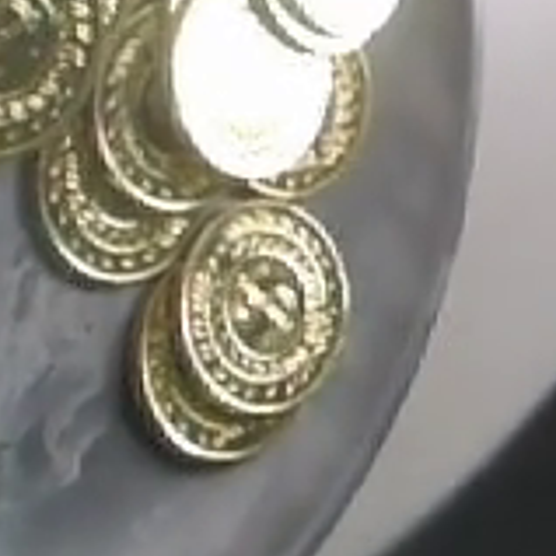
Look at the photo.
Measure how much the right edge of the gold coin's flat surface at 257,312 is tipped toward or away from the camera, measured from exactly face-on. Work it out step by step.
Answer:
Normal (right, down, forward): (0.65, -0.08, -0.76)
Result: 40° away
